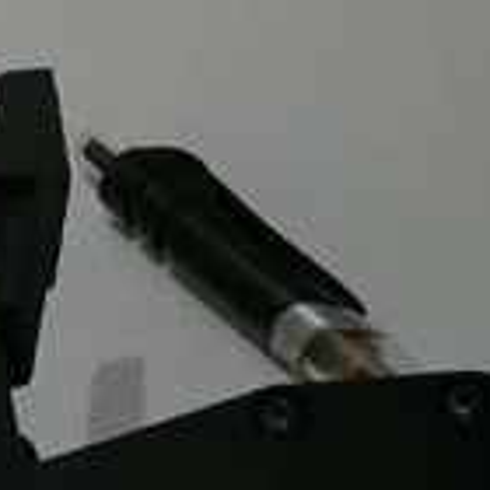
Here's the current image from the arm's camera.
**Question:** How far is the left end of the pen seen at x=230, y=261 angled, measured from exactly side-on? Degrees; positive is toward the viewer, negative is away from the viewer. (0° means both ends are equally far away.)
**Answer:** -30

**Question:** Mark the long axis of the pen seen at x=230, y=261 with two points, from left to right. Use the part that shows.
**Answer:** x=93, y=128 and x=375, y=403

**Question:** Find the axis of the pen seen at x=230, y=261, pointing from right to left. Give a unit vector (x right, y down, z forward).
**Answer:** (-0.66, -0.58, 0.48)

